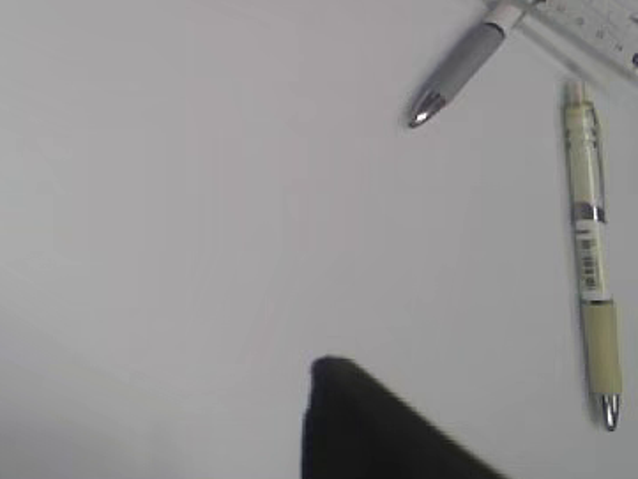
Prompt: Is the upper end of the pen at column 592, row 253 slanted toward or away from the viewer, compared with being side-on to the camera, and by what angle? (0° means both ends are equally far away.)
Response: 2° toward

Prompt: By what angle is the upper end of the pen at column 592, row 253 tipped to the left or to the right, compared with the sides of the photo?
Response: 5° left

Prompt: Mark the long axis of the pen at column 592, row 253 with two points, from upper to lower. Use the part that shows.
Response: column 577, row 83 and column 608, row 430

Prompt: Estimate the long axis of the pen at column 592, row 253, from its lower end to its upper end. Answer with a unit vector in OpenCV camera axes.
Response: [-0.06, -1.00, -0.01]

